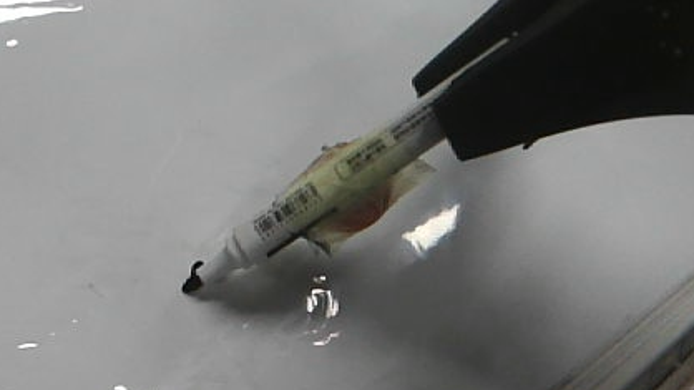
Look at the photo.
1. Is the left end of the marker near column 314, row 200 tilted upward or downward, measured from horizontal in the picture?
Downward.
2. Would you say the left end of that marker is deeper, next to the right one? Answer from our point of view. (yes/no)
Yes.
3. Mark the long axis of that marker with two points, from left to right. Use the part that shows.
column 183, row 291 and column 452, row 105
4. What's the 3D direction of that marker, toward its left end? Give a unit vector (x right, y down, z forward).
[-0.80, 0.55, 0.24]
